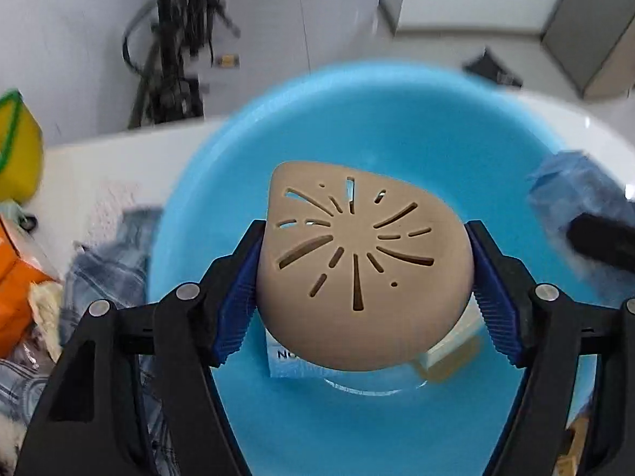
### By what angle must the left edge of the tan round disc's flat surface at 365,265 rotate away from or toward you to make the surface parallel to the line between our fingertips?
Turn it 4° away from me.

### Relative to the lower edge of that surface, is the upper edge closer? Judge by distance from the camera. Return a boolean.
False

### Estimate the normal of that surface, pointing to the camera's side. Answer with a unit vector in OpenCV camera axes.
(-0.03, -0.58, -0.81)

